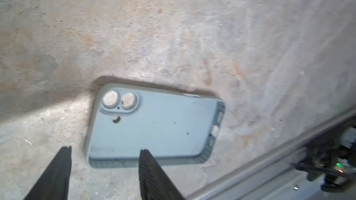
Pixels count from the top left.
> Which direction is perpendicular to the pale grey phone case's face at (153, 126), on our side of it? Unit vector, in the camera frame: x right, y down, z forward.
[0.63, 0.40, -0.67]
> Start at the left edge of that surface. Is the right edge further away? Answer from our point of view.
Yes.
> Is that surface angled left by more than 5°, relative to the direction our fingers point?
No.
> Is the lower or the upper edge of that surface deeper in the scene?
The lower edge.
